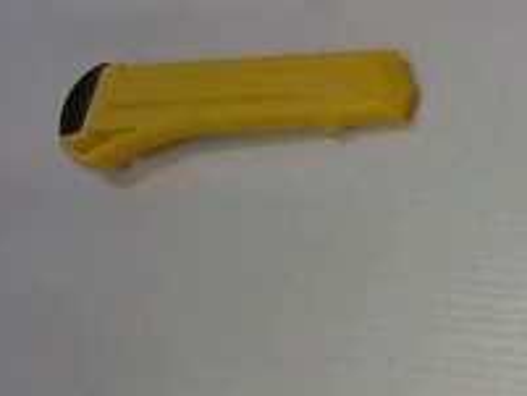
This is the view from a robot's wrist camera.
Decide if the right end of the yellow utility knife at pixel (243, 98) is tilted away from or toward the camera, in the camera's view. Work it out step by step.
Ends: right (414, 81); left (49, 115)
Axis, left to right (right, down, forward): [0.78, -0.13, -0.61]
Result: Toward the camera.
